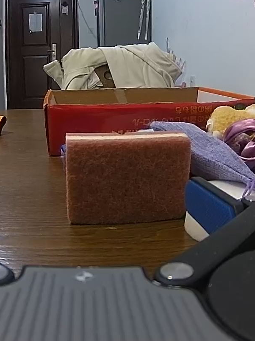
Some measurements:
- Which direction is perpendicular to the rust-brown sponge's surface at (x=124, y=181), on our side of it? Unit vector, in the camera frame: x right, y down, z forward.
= [0.15, 0.29, -0.94]
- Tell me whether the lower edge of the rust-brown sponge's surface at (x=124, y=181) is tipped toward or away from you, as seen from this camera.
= Away
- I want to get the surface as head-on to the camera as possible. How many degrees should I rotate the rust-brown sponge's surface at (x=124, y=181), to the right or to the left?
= Turn it left by 8 degrees
